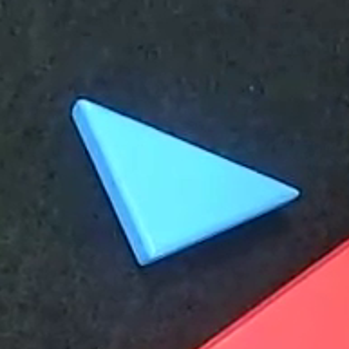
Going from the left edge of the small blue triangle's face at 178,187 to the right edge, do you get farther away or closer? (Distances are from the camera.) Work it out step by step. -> Normal (right, down, forward): x=0.31, y=-0.29, z=-0.90
Result: Farther away.
